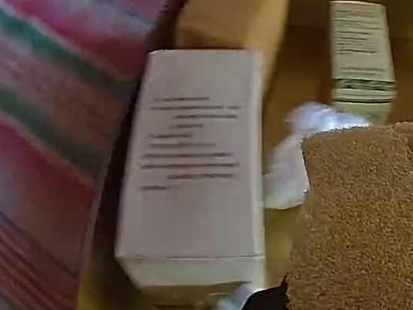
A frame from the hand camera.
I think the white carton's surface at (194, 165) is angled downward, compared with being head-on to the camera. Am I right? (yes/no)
no
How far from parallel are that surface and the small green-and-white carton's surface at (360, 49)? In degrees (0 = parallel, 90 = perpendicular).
3°
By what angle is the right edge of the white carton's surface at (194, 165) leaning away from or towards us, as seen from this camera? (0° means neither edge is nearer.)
towards by 7°
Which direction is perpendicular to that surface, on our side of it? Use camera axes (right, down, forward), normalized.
x=-0.08, y=-0.57, z=-0.82
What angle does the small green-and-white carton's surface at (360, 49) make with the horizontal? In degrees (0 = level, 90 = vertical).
1°
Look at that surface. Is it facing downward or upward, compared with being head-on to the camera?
up
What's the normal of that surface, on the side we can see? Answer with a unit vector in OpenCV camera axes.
x=-0.08, y=-0.52, z=-0.85
